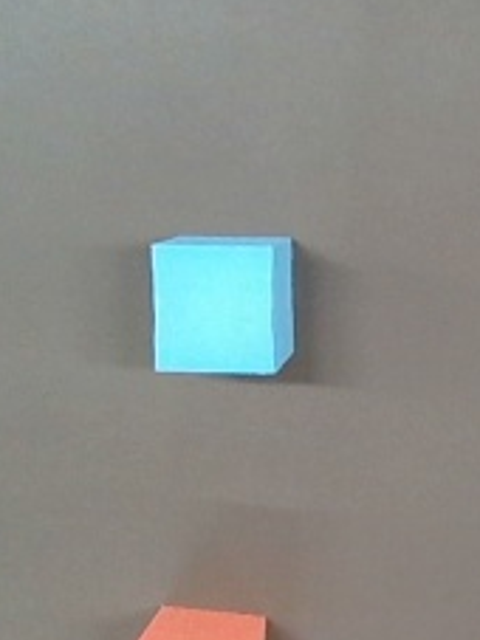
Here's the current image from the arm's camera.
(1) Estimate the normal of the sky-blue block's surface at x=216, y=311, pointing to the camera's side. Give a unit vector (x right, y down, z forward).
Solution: (-0.18, 0.13, -0.97)
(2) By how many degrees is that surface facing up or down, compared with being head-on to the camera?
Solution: Down by 7°
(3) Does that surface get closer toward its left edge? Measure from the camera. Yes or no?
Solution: No
